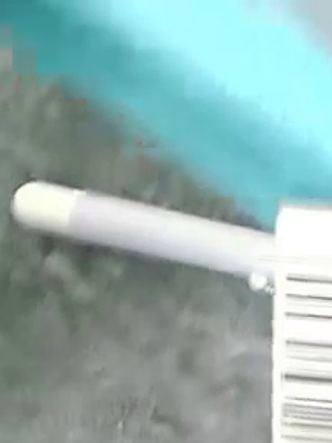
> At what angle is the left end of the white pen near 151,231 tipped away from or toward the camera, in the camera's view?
14° away
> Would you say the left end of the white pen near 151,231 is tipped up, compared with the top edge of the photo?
yes
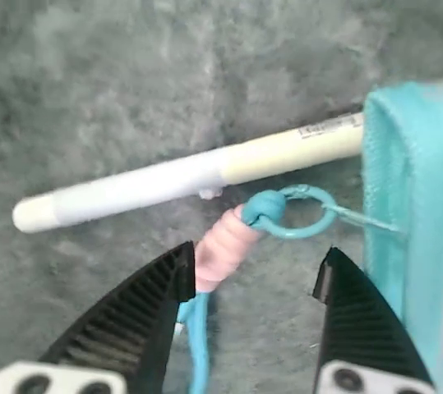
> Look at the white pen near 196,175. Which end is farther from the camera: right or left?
left
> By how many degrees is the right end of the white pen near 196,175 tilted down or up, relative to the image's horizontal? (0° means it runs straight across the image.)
15° up
